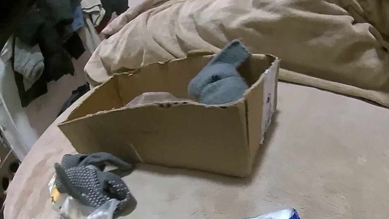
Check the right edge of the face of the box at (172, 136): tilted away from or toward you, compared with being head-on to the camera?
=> toward
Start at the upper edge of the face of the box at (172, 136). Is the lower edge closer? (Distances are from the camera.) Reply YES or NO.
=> NO
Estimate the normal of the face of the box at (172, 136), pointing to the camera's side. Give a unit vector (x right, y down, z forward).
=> (-0.43, 0.54, -0.73)
